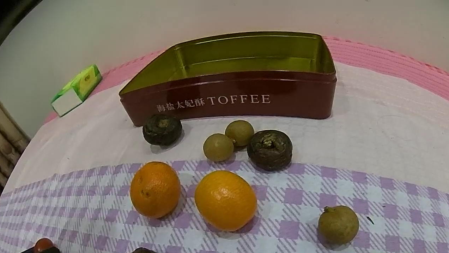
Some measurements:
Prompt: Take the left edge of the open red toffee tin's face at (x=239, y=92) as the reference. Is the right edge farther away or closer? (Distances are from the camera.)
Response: Closer.

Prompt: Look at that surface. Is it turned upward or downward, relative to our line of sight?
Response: Downward.

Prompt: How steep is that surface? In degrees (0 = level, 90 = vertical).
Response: 88 degrees.

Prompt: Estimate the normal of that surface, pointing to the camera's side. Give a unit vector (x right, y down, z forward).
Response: (-0.23, 0.61, -0.76)

